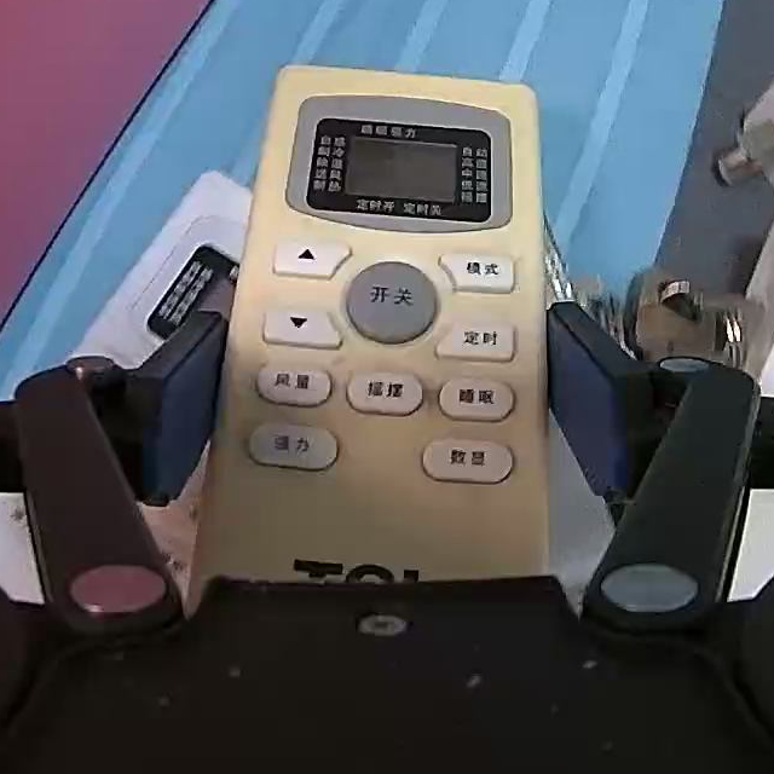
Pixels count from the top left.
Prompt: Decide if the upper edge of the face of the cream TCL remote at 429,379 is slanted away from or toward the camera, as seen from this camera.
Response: away from the camera

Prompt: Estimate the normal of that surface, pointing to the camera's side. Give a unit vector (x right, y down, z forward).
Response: x=-0.03, y=-0.30, z=-0.95

